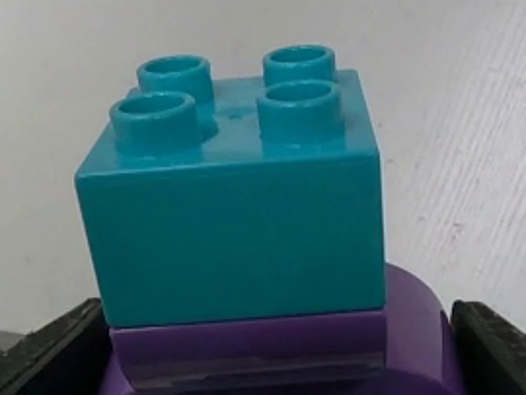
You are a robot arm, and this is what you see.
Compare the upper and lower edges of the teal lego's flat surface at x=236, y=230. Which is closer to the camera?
The upper edge.
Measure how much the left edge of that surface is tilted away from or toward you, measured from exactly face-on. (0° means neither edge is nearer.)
Away from me by 2°.
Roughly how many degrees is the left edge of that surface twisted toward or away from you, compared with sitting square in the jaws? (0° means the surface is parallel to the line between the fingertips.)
Toward me by 3°.
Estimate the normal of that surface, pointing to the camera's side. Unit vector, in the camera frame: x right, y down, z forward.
(-0.01, 0.39, -0.92)
